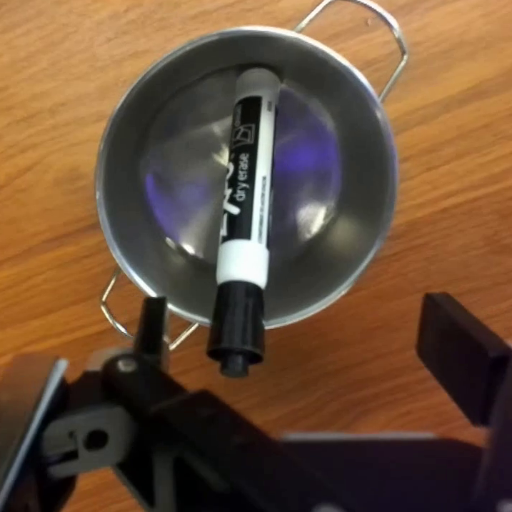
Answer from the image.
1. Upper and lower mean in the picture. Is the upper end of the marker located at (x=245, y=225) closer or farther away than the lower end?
farther away
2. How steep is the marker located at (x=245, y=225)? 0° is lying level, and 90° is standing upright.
30 degrees
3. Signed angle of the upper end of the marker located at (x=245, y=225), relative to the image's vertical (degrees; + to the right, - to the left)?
4
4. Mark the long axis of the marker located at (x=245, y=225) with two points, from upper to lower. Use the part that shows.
(x=256, y=67) and (x=235, y=377)
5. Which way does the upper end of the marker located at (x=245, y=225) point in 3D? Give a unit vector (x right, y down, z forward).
x=0.06, y=-0.95, z=0.32
